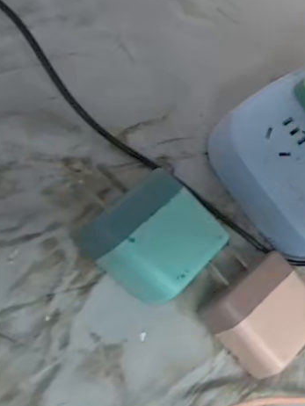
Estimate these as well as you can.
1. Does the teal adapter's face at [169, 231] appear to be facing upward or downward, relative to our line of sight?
upward
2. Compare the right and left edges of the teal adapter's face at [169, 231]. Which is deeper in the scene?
the right edge
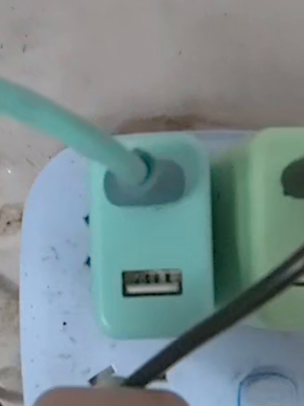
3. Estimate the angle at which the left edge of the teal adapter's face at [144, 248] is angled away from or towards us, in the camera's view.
3 deg away from us
